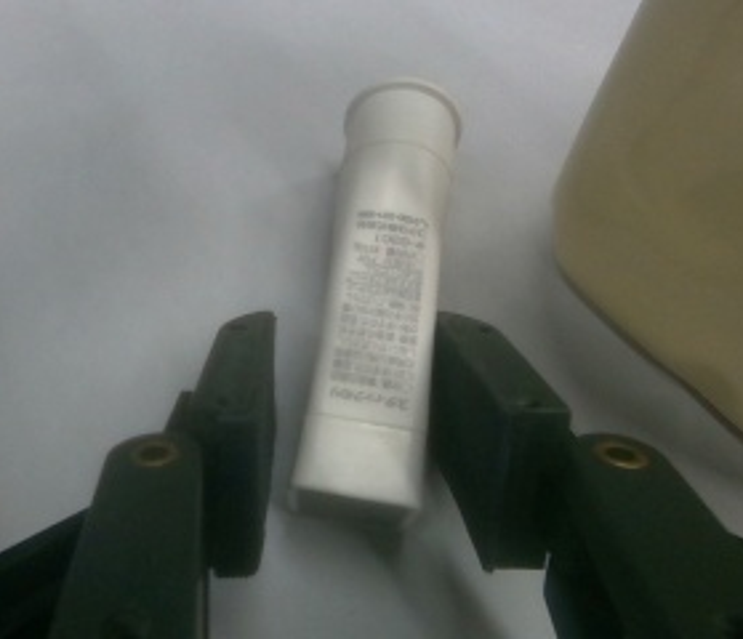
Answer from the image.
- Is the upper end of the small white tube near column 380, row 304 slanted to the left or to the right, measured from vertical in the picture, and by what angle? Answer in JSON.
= {"direction": "right", "degrees": 7}
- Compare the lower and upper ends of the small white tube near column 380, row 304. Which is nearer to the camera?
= the lower end
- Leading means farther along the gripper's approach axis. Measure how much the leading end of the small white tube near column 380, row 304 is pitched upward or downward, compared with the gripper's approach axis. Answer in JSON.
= {"direction": "up", "degrees": 44}
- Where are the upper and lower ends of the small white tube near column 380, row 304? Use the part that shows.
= column 406, row 83 and column 354, row 519
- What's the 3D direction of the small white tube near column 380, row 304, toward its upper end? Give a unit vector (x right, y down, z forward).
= [0.11, -0.87, 0.48]
